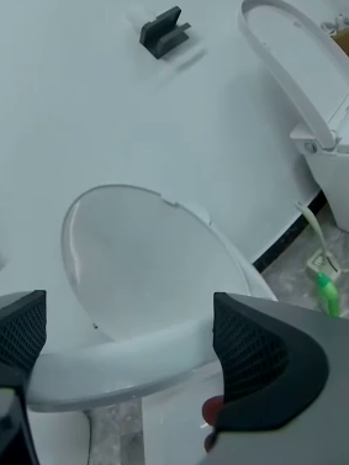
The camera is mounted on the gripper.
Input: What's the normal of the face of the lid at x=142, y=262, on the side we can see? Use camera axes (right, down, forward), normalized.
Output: x=0.04, y=0.27, z=-0.96
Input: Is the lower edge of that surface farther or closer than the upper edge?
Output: Farther.
